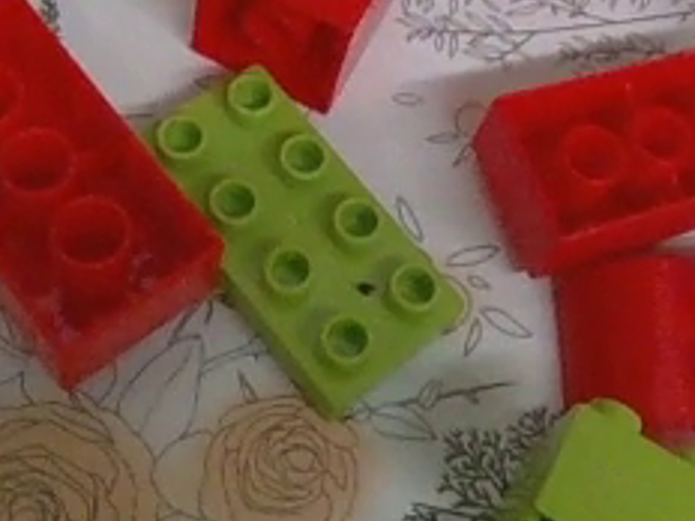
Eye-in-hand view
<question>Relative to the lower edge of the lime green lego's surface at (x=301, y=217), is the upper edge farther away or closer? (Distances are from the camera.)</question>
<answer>Farther away.</answer>
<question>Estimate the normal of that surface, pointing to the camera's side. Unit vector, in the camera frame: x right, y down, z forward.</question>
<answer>[0.15, -0.37, -0.92]</answer>
